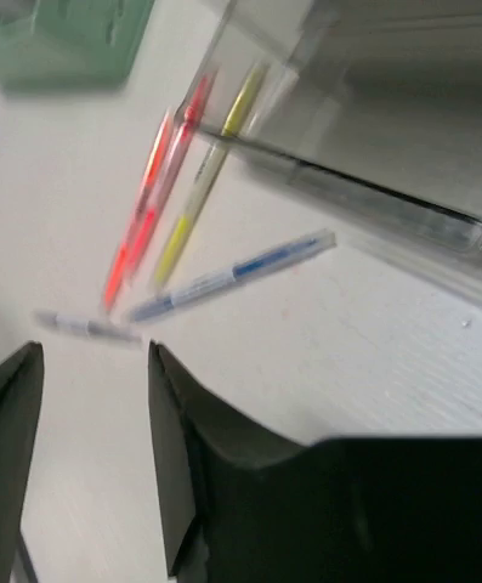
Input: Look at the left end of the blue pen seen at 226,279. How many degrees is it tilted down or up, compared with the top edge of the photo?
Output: 22 deg down.
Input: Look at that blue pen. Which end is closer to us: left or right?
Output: Right.
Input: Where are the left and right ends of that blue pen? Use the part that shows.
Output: 127,318 and 335,236
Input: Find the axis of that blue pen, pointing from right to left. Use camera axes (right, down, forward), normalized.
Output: (-0.78, 0.29, 0.55)
